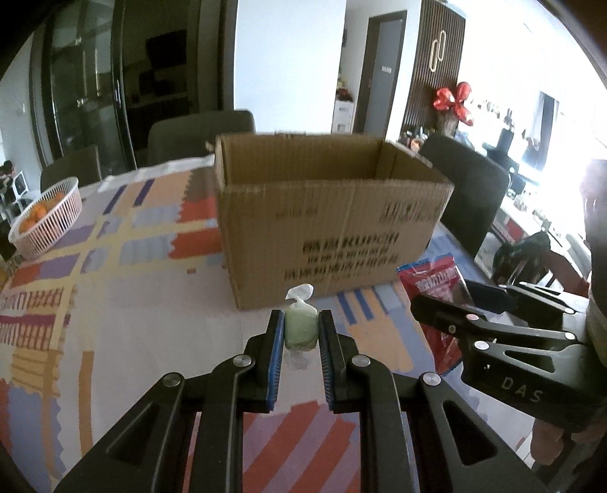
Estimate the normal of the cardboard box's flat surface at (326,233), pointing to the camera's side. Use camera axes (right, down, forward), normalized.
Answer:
(0.26, 0.67, -0.69)
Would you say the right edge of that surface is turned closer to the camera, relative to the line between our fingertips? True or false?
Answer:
False.
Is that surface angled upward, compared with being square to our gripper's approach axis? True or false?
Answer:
False.
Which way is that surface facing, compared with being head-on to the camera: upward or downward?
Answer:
Down.
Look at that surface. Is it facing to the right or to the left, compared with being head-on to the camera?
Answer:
Right.
